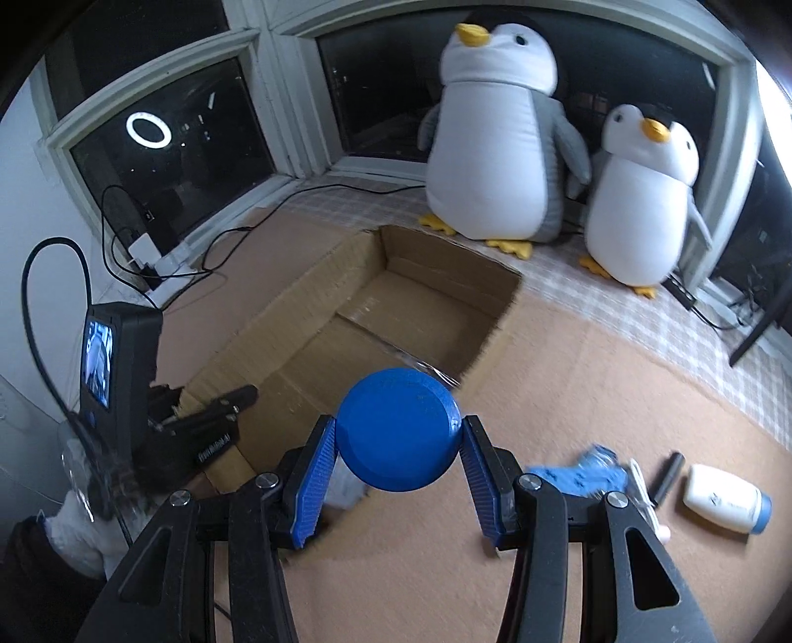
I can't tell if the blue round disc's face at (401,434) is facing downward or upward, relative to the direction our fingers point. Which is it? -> upward
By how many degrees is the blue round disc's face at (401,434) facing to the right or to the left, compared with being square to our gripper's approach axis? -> to the left by 3°
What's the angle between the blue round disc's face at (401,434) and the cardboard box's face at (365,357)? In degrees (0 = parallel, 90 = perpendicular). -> 18°
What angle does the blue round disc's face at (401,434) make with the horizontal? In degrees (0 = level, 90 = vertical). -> 17°
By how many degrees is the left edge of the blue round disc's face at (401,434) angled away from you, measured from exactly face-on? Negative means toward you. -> 2
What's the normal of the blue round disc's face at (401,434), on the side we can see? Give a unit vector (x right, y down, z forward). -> [-0.04, -0.40, -0.91]
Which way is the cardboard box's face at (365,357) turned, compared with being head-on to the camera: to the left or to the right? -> to the left
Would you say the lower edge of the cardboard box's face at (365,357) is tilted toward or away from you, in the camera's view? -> toward me
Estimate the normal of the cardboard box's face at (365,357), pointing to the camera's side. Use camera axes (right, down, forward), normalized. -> [-0.16, -0.64, -0.75]
